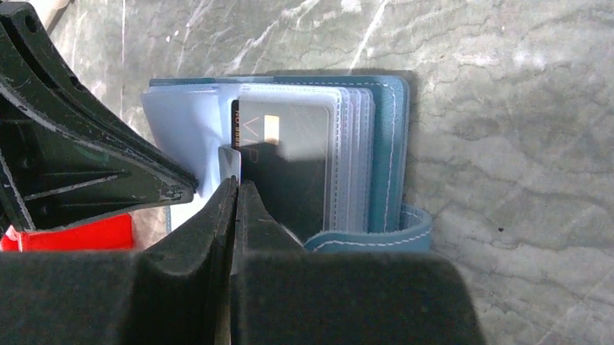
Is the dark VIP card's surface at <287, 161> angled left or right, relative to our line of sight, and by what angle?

Left by 44 degrees.

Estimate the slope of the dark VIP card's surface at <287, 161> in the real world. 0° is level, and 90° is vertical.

1 degree.

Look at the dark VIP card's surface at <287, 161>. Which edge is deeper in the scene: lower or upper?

Lower.

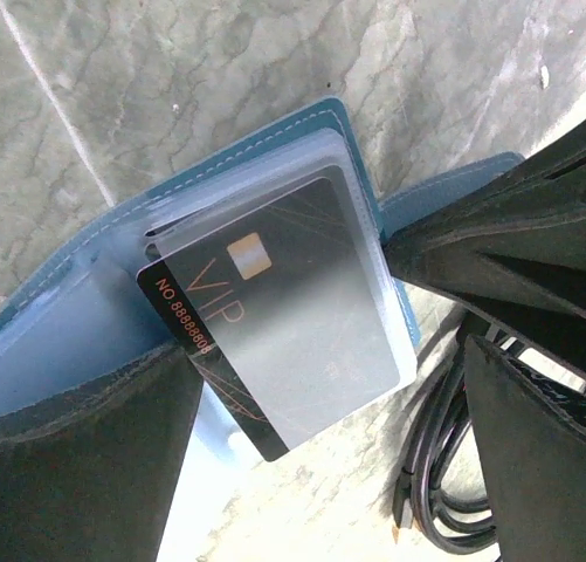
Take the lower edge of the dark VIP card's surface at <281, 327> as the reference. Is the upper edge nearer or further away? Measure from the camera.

Nearer.

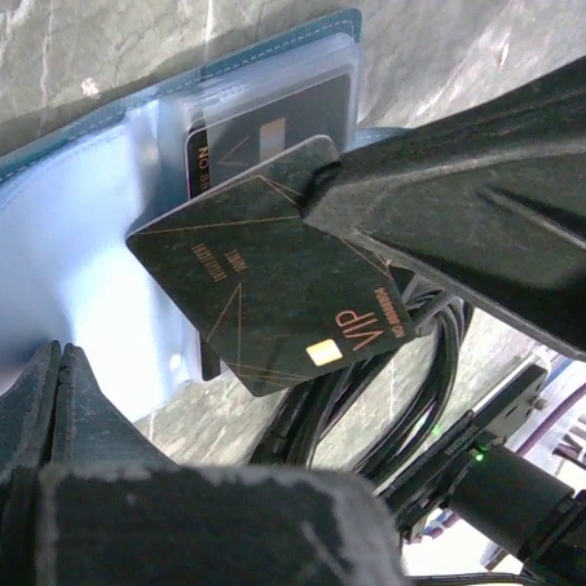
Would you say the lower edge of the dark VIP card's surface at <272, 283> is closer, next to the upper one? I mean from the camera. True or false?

False.

